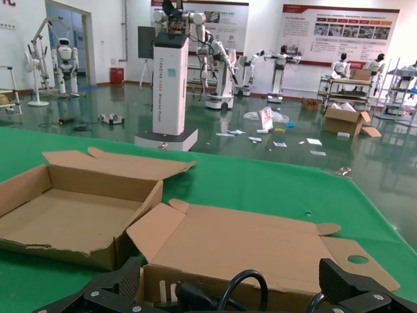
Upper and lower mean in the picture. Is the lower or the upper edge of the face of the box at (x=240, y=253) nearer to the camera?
the lower edge
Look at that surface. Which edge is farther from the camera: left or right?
the right edge
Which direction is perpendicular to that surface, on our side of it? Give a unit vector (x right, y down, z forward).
(0.12, -0.98, -0.15)
